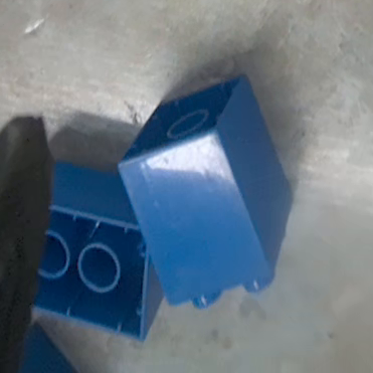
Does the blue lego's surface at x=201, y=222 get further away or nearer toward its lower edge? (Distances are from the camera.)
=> further away
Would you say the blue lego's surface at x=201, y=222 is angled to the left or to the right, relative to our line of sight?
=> to the left
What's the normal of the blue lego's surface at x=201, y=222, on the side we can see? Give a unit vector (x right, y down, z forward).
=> (-0.28, 0.54, -0.79)
